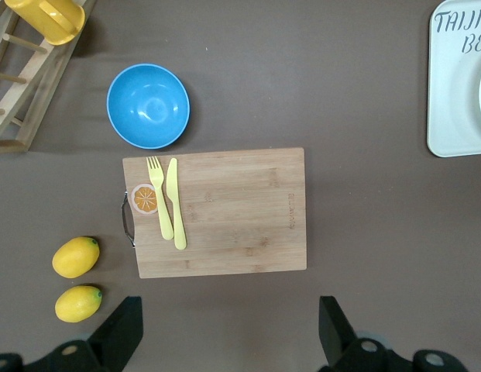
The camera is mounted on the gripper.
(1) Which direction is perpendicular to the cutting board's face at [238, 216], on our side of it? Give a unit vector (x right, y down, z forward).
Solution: (-0.03, 0.18, -0.98)
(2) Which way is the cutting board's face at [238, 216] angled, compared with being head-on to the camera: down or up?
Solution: Down
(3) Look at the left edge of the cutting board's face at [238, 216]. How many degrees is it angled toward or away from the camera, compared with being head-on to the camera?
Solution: Away by 2 deg
